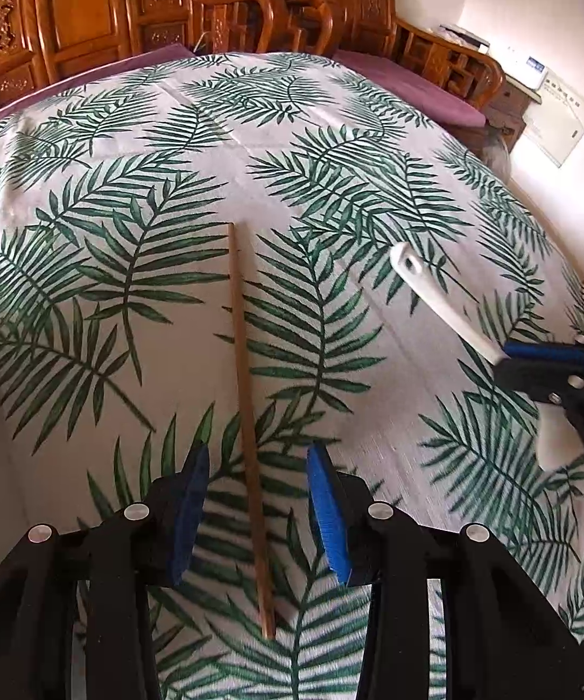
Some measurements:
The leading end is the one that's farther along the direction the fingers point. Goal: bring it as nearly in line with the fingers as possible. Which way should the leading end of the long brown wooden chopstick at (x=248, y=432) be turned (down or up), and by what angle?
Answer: turn it 53 degrees down
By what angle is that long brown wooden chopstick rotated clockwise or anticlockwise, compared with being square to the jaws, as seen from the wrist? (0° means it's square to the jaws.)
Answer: 7 degrees anticlockwise
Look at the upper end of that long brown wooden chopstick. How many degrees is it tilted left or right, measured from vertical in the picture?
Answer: 5 degrees left
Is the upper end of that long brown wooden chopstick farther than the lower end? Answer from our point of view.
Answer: yes
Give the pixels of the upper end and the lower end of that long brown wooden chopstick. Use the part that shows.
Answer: (x=231, y=223) and (x=270, y=639)
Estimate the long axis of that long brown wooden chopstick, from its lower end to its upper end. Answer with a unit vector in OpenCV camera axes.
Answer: [-0.14, -0.90, 0.41]
